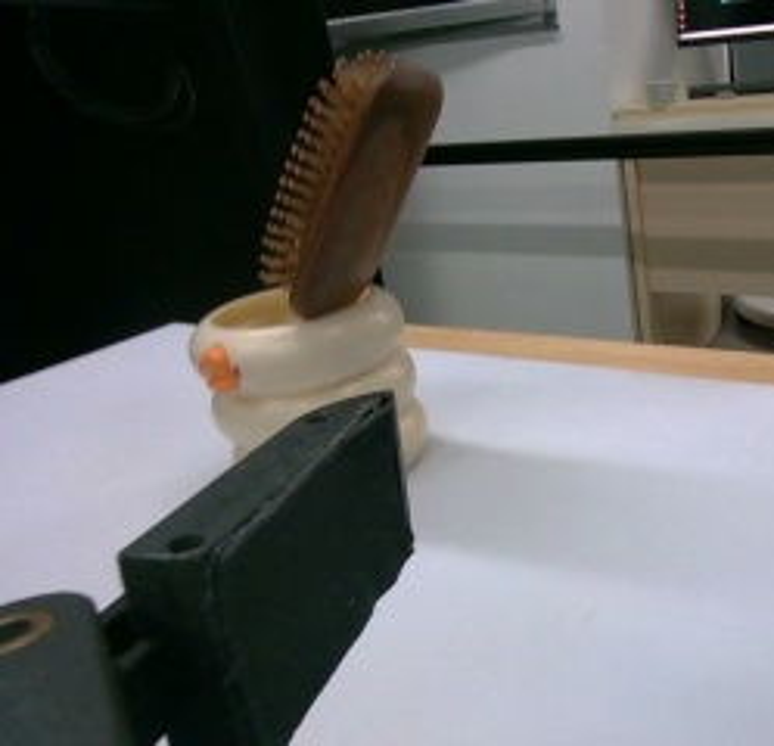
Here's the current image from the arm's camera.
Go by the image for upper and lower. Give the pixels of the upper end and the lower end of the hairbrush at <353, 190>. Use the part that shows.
<401, 57> and <307, 319>
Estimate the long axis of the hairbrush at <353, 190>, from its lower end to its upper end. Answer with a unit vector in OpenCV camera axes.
x=0.31, y=-0.79, z=-0.52
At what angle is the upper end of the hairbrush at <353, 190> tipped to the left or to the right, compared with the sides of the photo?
Right by 20°.
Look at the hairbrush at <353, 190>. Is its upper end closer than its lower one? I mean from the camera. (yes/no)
Yes.
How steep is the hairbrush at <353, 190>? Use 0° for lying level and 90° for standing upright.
57°.
